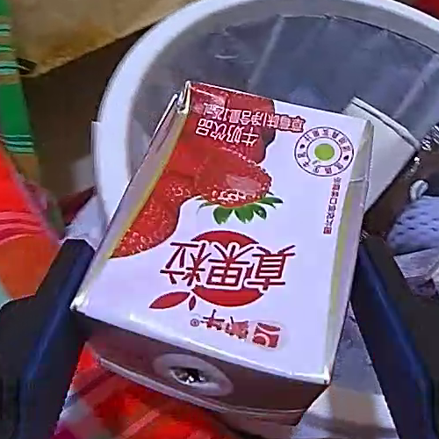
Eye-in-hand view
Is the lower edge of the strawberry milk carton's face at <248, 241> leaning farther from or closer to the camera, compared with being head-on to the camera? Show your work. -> Normal (right, down, forward): x=0.06, y=-0.59, z=-0.81
Result: closer to the camera
